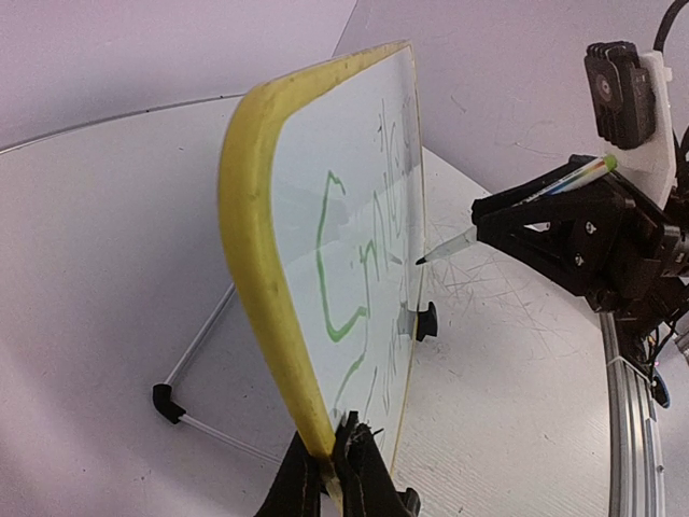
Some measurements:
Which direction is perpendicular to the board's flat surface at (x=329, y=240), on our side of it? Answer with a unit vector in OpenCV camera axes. (0.96, 0.02, -0.28)
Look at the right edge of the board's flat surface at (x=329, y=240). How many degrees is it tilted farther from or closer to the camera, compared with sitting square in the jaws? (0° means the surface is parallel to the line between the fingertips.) 72 degrees farther
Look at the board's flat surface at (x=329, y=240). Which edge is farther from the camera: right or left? Right
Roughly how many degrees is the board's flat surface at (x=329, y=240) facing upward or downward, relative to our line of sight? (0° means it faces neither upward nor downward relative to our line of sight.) 2 degrees down
